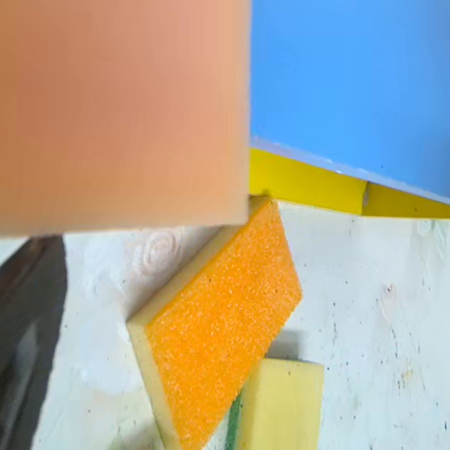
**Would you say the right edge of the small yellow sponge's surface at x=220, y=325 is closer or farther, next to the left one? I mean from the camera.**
Farther

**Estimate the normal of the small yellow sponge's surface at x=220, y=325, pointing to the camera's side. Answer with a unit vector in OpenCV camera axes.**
(0.71, 0.05, -0.70)

